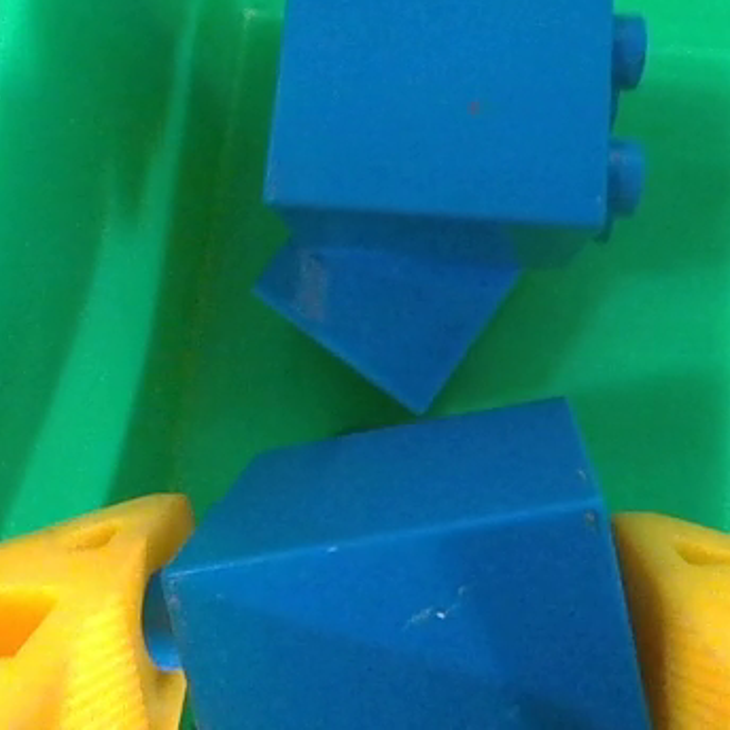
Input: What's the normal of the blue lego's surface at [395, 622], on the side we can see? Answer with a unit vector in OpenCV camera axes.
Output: [-0.09, 0.22, -0.97]
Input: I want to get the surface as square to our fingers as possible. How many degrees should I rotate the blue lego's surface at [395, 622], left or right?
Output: Turn it right by 2°
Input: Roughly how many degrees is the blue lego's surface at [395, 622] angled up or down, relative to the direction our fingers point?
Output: Up by 21°
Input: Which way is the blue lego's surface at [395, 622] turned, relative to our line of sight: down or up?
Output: Down
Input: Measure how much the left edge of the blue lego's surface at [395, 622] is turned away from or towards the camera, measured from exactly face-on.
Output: Away by 3°
